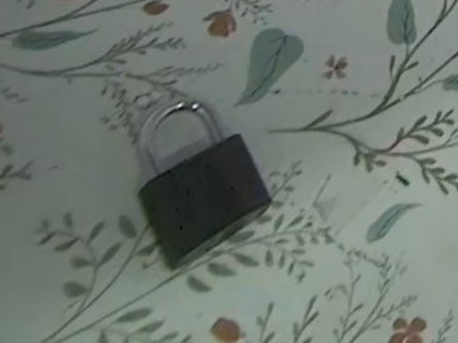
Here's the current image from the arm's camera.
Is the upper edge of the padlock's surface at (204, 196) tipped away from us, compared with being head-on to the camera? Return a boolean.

True

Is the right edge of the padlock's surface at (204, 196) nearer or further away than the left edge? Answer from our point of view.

Further away.

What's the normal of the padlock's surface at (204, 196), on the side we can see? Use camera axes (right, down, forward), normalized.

(0.23, -0.39, -0.89)

